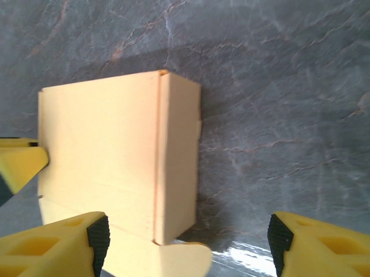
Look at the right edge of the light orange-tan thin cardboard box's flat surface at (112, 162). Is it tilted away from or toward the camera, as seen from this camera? Toward
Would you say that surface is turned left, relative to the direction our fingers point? Yes
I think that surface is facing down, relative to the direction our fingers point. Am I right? No
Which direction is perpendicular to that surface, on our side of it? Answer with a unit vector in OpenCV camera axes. (-0.55, 0.02, -0.84)
